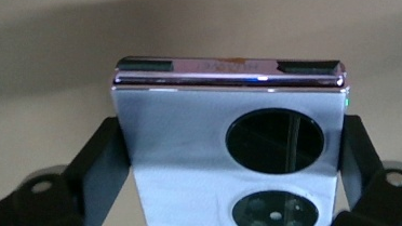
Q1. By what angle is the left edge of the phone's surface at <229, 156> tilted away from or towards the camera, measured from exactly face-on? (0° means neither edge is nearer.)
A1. 10 deg away

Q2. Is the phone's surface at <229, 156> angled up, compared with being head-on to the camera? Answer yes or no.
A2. no

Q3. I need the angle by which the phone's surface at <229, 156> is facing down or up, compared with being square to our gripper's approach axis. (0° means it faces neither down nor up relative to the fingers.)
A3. 23 deg down

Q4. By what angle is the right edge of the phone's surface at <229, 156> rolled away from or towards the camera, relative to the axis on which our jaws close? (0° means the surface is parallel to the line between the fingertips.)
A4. 3 deg towards

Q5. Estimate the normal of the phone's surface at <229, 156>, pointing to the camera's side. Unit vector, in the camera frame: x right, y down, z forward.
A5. x=-0.16, y=0.72, z=-0.68

